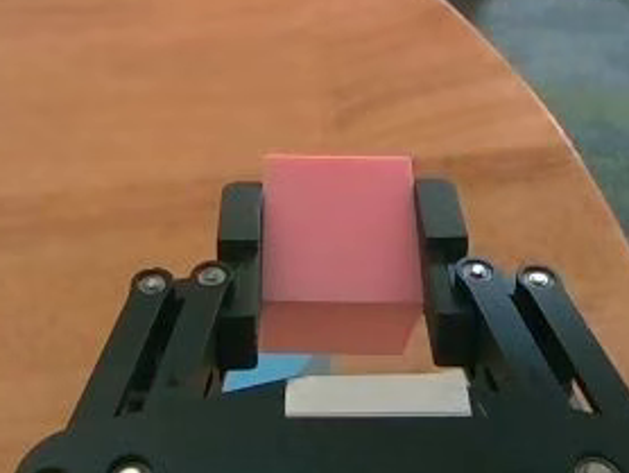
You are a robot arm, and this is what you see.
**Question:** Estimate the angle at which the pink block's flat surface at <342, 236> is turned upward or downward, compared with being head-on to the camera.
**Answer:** 28° upward

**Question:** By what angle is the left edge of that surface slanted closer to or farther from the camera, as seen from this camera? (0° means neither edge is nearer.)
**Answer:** 3° closer to the camera

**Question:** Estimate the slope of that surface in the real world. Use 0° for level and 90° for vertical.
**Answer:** 1°

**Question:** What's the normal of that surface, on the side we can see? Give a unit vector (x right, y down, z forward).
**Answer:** x=0.02, y=-0.47, z=-0.88

